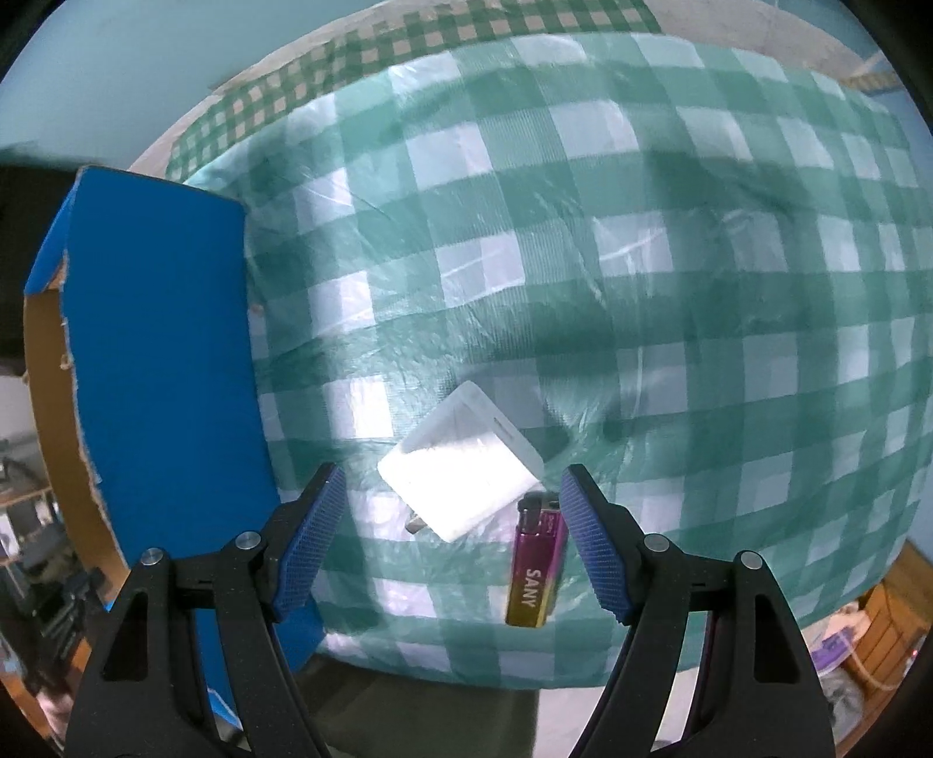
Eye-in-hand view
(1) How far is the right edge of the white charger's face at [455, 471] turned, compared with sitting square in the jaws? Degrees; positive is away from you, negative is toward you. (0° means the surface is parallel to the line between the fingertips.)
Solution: -15
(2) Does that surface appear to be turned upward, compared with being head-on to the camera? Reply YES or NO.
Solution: NO
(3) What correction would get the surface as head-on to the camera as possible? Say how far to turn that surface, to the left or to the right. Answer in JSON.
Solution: {"turn": "right", "degrees": 15}
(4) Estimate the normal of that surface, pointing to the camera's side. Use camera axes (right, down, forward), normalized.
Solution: [-0.21, 0.16, -0.96]
